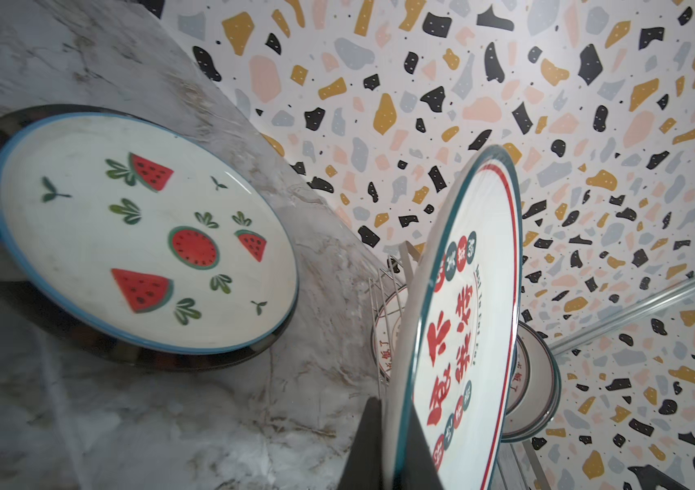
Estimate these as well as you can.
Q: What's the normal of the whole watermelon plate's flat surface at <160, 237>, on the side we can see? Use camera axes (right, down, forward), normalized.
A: x=0.74, y=-0.53, z=-0.42
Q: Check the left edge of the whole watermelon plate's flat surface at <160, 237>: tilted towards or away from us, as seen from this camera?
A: towards us
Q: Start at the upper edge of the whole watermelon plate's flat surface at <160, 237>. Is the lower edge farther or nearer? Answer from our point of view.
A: nearer
